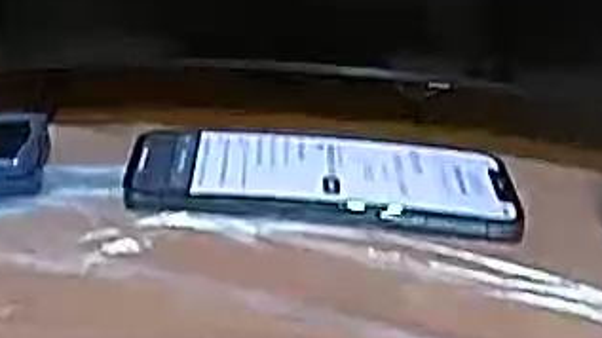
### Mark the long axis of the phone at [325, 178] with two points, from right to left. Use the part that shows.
[523, 203] and [124, 169]

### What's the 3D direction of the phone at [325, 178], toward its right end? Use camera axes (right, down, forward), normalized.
[1.00, 0.02, -0.04]

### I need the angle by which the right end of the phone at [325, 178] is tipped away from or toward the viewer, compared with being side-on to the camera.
1° toward

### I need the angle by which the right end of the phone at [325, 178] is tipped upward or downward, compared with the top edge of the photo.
5° down

